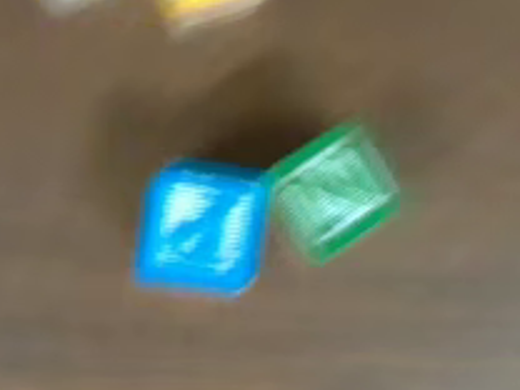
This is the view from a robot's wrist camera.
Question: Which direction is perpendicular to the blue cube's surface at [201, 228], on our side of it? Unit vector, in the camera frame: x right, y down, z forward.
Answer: [0.04, -0.01, -1.00]

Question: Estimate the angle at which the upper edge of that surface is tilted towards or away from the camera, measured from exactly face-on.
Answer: Towards the camera by 2°

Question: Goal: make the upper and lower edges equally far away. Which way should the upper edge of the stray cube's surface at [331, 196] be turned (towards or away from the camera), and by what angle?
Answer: Turn it away from the camera by 1°

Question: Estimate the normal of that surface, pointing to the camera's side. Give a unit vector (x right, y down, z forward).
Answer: [0.02, 0.01, -1.00]

